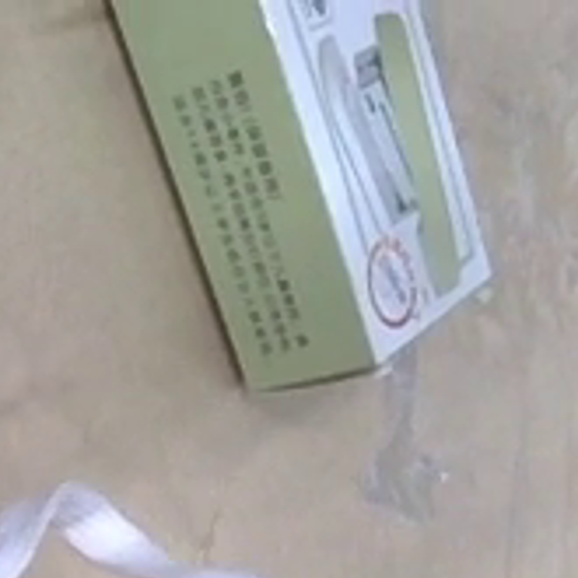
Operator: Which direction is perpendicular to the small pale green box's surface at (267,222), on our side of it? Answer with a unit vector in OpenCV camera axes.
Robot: x=-0.51, y=0.31, z=-0.80
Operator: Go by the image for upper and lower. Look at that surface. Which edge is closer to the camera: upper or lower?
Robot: the upper edge
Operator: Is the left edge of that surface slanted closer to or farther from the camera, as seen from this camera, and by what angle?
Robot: 33 deg farther from the camera
